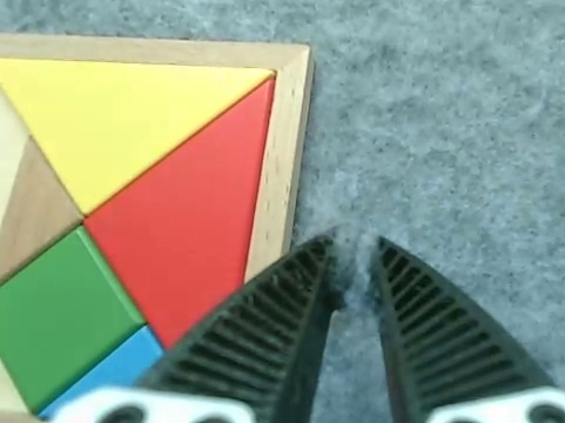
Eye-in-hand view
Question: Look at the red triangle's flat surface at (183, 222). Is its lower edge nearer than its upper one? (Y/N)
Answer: Y

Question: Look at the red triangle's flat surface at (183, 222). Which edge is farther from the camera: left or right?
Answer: The left edge

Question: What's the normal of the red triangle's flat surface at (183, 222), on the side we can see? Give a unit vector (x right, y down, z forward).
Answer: (-0.21, -0.20, -0.96)

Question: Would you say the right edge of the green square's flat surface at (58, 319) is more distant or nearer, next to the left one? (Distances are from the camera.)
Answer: Nearer

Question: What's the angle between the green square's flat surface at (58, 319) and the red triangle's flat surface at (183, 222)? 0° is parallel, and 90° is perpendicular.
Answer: 1°

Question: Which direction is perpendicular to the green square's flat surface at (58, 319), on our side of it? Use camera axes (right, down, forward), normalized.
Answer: (-0.23, -0.20, -0.95)

